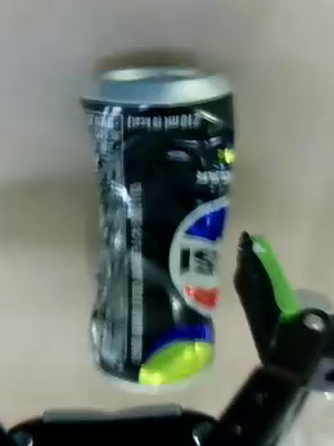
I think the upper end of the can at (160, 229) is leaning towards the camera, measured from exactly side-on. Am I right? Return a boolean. True
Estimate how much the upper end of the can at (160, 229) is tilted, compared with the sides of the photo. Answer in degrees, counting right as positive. 2
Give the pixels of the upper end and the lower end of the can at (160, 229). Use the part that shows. (164, 67) and (151, 391)
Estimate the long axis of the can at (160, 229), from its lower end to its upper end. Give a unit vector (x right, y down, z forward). x=0.04, y=-0.93, z=-0.37
